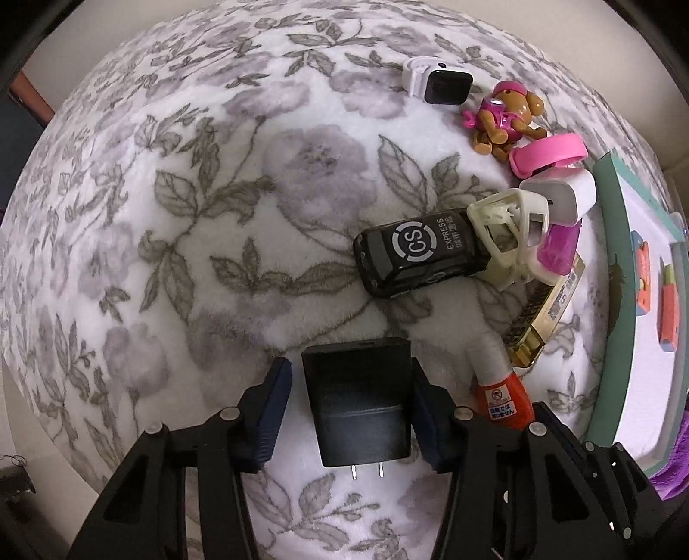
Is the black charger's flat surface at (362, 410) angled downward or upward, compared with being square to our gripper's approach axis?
upward

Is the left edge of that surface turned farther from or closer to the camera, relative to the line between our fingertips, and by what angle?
4° farther from the camera

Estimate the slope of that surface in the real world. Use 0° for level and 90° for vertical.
12°

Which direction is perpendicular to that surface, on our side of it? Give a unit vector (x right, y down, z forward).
[-0.05, 0.00, -1.00]

